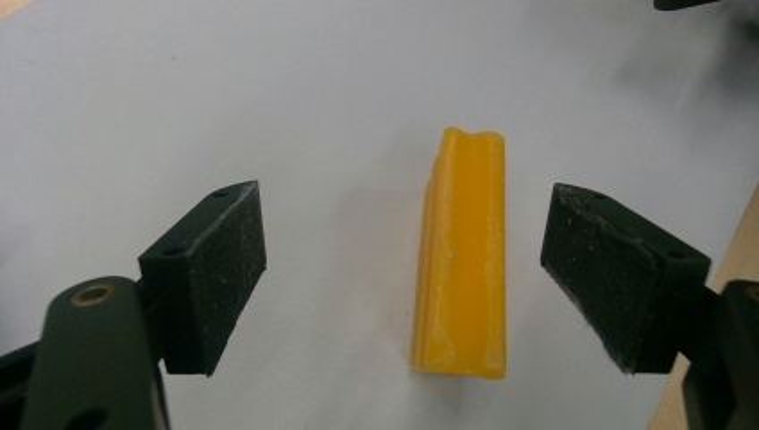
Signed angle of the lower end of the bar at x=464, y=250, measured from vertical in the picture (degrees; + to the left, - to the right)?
3

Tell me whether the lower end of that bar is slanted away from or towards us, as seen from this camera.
Towards us

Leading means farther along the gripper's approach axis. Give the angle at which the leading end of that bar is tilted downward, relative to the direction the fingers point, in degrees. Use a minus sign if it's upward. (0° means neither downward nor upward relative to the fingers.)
-49

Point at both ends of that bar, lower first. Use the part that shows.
x=456, y=377 and x=470, y=128

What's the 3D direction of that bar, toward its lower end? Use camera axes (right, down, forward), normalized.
(-0.14, 0.91, -0.39)

